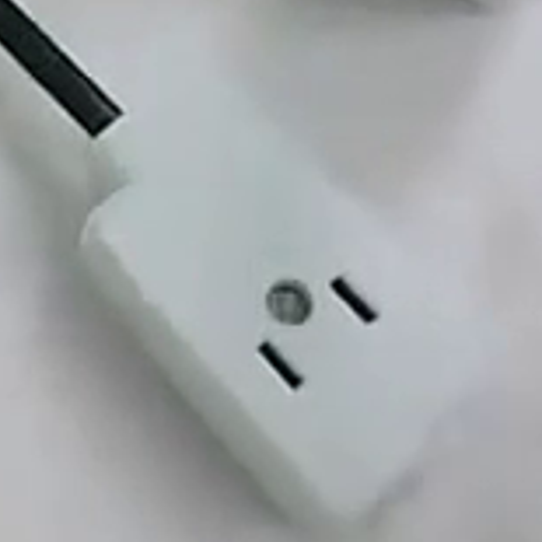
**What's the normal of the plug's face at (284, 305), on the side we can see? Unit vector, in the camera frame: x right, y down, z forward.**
[0.14, -0.24, -0.96]

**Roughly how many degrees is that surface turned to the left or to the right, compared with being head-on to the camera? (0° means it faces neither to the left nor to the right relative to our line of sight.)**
9 degrees to the right

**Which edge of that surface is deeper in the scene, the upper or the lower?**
the upper edge

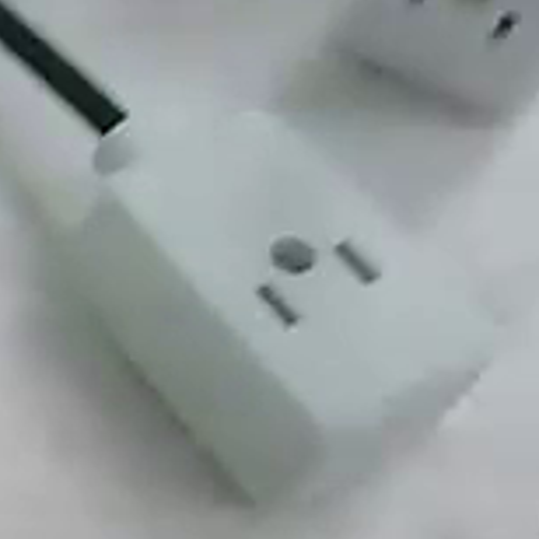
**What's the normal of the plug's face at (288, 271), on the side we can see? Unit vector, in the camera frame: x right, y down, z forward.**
[0.28, -0.59, -0.76]

